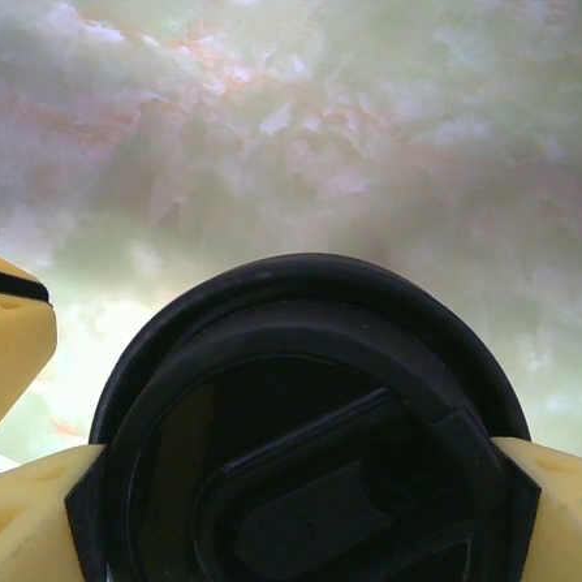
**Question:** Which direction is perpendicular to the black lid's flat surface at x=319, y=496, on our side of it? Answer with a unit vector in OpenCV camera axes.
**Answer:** (-0.14, 0.07, -0.99)

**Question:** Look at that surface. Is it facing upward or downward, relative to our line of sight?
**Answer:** downward

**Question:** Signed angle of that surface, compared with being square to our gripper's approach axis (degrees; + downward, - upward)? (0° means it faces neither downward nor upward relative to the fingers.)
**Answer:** -23

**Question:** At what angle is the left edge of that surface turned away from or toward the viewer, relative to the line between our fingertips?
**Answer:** 8° away from the viewer

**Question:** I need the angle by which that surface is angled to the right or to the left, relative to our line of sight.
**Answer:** 6° to the left

